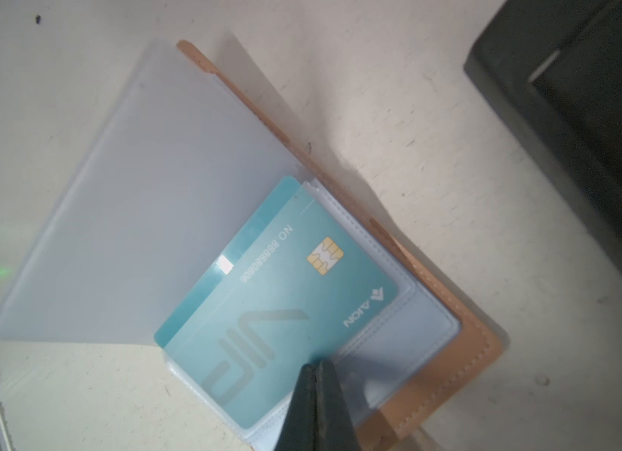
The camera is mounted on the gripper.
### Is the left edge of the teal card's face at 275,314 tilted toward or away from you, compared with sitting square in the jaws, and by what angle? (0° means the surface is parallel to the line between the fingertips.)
12 degrees away from me

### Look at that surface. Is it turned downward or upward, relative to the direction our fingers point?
upward

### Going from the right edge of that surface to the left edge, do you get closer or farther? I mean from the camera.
farther

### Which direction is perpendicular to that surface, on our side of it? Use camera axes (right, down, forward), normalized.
[-0.16, 0.08, -0.98]

